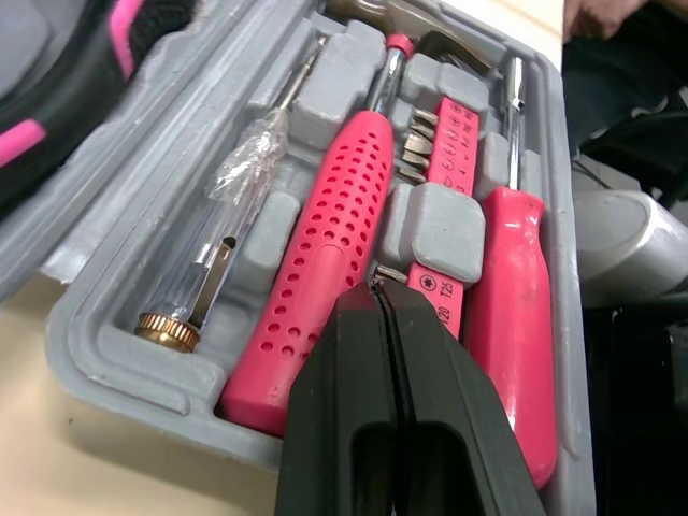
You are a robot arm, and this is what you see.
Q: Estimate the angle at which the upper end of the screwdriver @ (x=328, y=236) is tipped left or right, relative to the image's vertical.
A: right by 23 deg
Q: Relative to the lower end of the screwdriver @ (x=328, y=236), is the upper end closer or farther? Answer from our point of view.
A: farther
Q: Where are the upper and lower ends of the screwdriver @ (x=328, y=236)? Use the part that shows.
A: (x=411, y=39) and (x=246, y=427)
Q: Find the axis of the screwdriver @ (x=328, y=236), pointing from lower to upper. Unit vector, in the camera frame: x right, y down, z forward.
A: (0.29, -0.76, 0.58)
